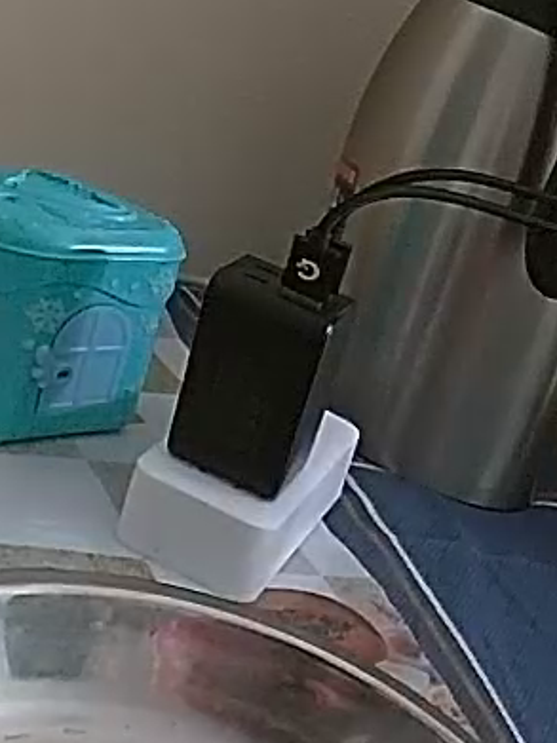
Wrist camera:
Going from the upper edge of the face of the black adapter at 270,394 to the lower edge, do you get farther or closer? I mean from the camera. Farther
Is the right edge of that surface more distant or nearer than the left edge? Nearer
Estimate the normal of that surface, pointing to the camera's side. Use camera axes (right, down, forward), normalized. (-0.28, 0.29, -0.92)
